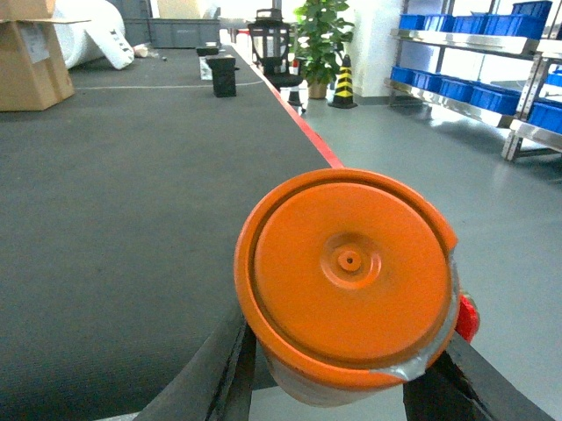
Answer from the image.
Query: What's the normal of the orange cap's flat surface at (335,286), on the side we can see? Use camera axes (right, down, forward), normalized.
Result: (-0.06, -0.18, -0.98)
